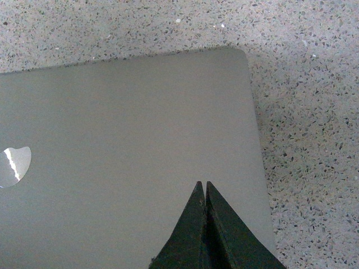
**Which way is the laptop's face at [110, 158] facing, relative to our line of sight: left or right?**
left

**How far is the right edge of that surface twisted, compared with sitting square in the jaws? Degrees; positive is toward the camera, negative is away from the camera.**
11

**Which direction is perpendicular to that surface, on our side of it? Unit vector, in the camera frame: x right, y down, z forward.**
[-0.18, -0.16, -0.97]

